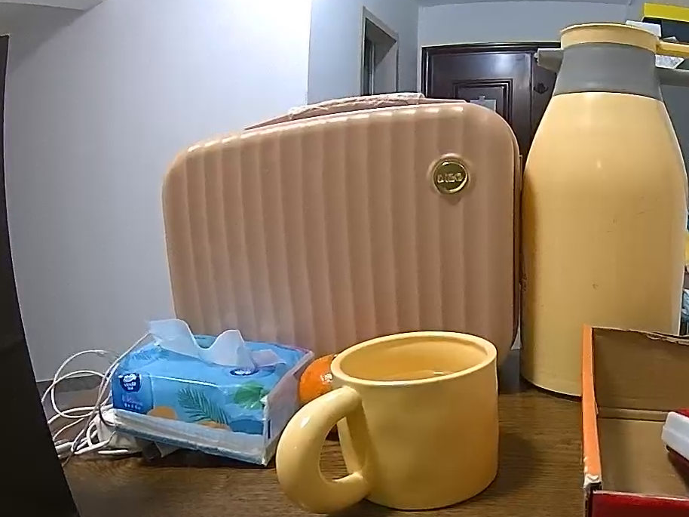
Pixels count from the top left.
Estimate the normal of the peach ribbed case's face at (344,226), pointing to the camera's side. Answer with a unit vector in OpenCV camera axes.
x=-0.29, y=0.14, z=-0.95

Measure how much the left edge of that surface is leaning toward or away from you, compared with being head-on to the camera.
Away from me by 17 degrees.

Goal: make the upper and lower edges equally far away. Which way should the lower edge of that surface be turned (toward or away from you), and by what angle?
Turn it toward me by 5 degrees.

